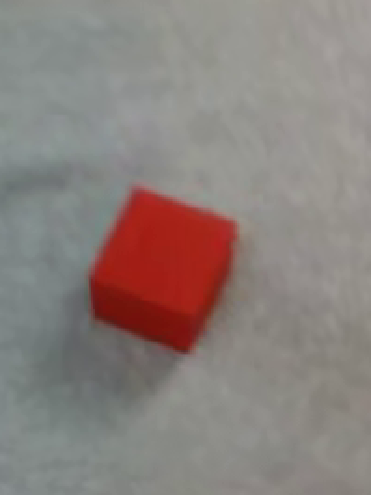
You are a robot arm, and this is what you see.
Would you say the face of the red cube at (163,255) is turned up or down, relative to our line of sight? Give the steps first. Normal (right, down, forward): (0.04, -0.42, -0.91)
Result: Up
